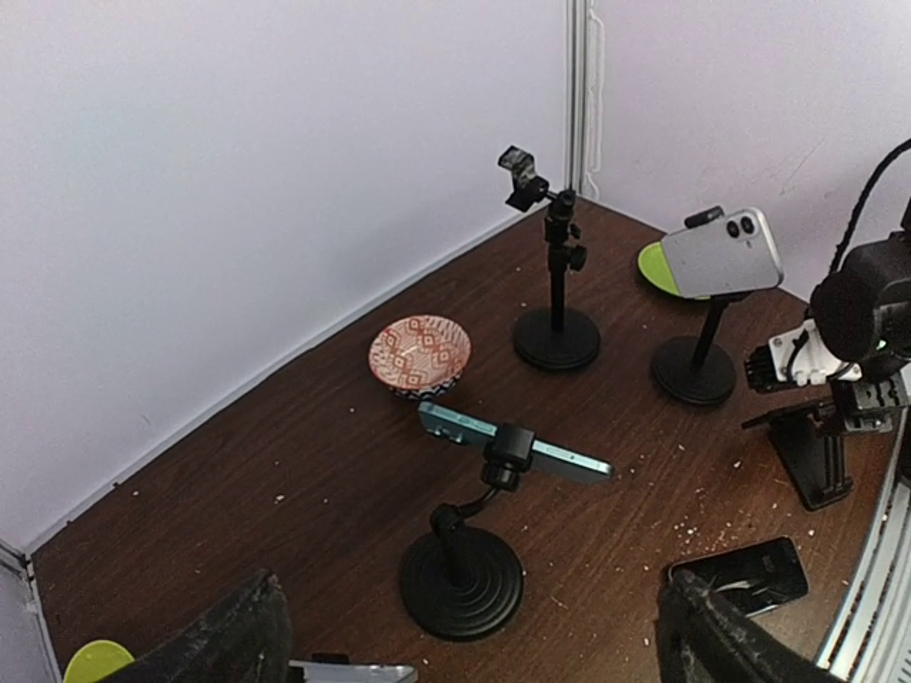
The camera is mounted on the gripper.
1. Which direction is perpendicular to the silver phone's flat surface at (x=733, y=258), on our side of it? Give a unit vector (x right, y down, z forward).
(-0.88, 0.43, -0.18)
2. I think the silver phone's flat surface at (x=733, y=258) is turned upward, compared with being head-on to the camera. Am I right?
No.
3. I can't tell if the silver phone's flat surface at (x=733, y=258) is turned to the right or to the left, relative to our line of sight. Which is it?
Left.
